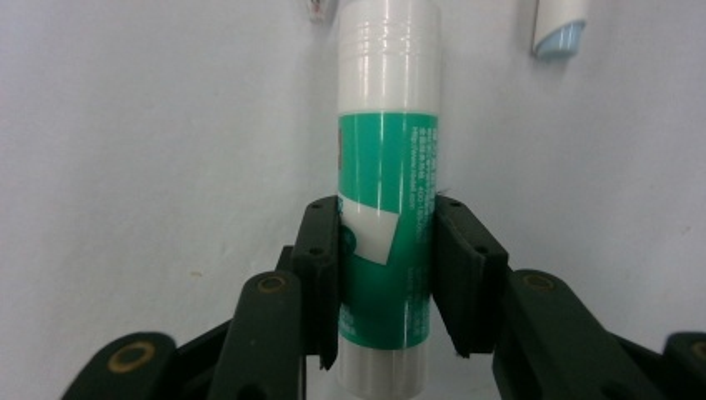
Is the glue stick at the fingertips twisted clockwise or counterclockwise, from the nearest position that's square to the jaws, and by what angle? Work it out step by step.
Ends: upper [393, 0]; lower [379, 398]
Axis, lower to upper (right, down, forward): (0.02, -0.99, -0.13)
Fingers: (0.00, -0.30, 0.95)
Result: 1° CW
